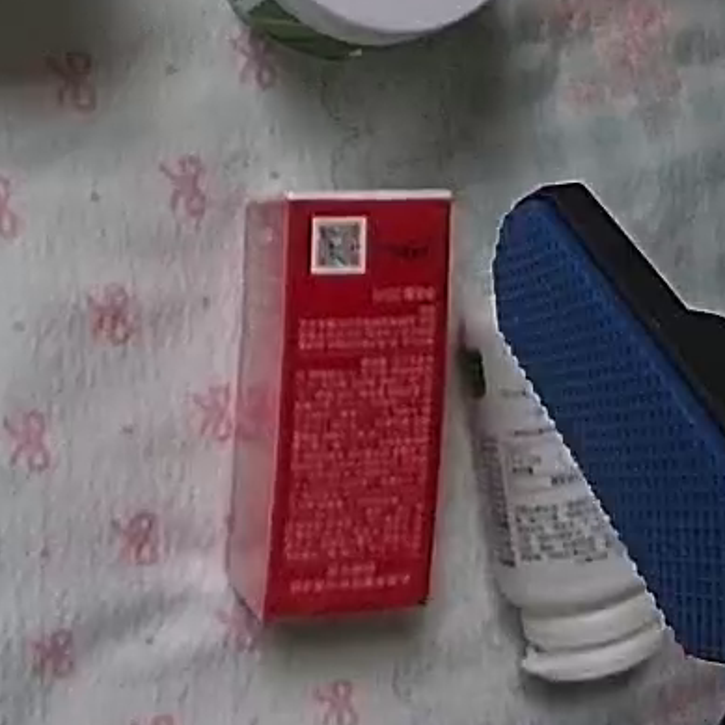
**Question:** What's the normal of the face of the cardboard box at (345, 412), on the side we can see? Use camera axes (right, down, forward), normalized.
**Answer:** (0.33, 0.11, -0.94)

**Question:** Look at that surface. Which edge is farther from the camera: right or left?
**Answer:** Right.

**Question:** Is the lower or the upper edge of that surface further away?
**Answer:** Lower.

